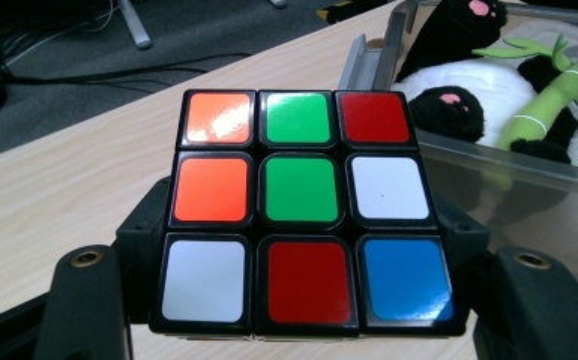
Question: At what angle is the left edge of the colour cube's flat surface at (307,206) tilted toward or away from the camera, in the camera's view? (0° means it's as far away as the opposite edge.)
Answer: toward by 7°

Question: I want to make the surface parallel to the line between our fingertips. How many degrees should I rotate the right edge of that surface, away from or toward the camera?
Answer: turn it away from the camera by 1°

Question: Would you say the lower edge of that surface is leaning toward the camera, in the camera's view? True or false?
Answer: true

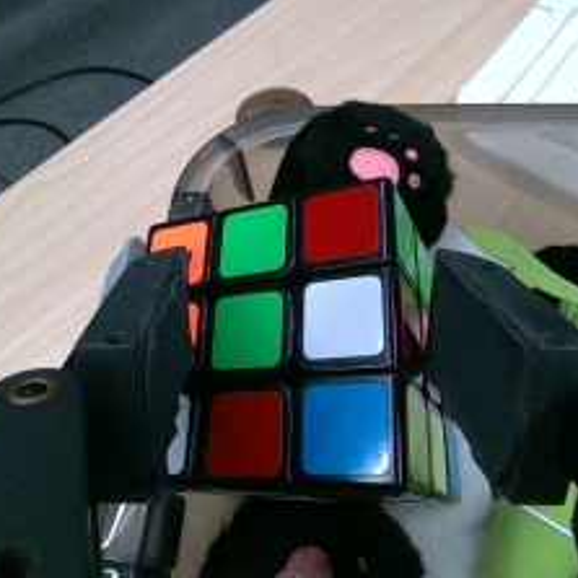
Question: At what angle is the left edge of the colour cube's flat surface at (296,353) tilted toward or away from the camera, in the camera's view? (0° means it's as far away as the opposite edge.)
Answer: away by 22°

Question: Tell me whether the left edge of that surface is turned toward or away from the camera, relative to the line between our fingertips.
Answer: away

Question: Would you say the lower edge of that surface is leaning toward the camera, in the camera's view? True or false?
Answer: true

